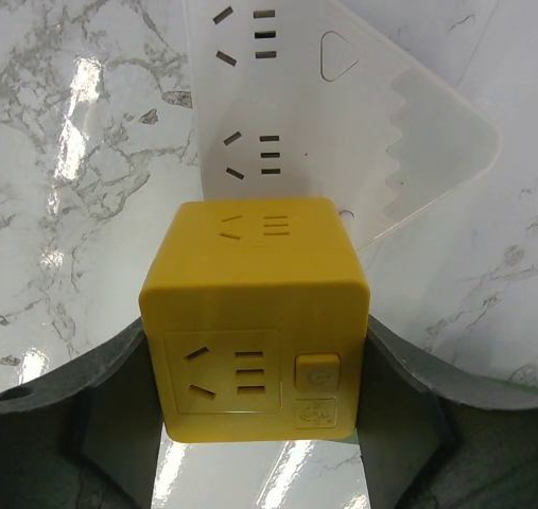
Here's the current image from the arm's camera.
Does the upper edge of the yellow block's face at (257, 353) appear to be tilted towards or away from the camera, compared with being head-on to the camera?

Towards.

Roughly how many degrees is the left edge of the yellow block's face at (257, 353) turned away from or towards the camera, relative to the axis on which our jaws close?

1° towards.

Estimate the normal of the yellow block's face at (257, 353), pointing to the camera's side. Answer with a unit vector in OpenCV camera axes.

[0.04, 0.40, -0.92]

